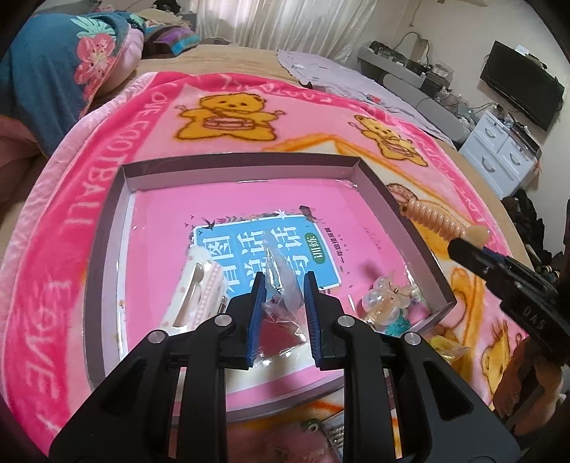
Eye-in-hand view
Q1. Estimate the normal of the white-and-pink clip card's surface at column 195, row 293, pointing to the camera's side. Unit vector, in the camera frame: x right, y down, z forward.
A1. [0.22, -0.58, -0.79]

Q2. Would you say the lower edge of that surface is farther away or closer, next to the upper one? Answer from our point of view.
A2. closer

